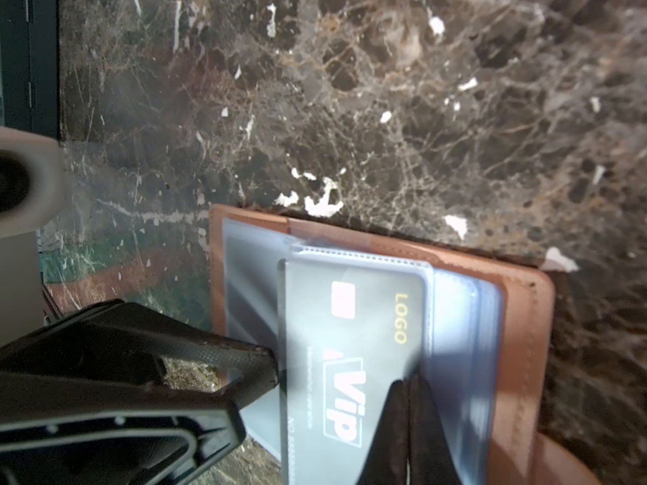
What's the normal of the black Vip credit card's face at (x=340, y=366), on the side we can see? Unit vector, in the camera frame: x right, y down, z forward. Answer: x=-0.63, y=0.15, z=-0.76
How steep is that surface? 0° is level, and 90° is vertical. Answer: 8 degrees
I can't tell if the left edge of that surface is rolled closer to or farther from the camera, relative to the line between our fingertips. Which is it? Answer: Farther
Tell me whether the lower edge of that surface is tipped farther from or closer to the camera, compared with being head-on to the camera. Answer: Farther
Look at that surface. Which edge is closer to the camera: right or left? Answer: Right
